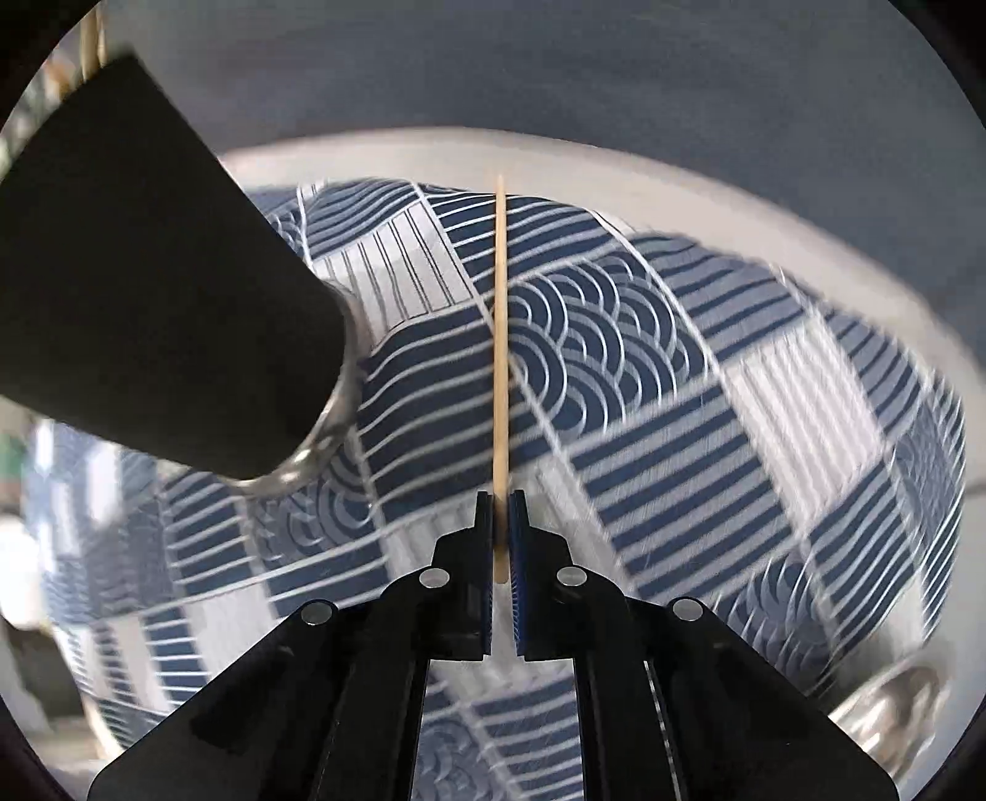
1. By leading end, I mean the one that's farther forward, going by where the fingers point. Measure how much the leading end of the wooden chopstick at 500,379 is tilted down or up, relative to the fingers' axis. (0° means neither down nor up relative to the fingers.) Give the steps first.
Ends: upper 499,175; lower 500,583
Axis, lower to upper (right, down, forward): [0.01, -0.95, 0.33]
Fingers: [-0.01, -0.23, 0.97]
Result: up by 57 degrees
